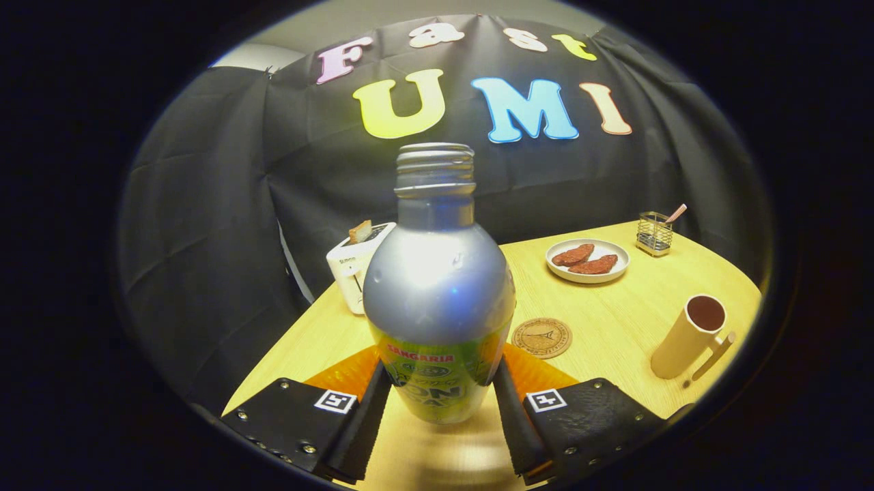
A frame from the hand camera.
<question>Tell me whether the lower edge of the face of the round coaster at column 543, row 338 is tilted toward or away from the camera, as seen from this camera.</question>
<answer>toward the camera</answer>
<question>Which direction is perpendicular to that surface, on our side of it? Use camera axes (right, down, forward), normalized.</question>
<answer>x=-0.25, y=-0.87, z=-0.43</answer>
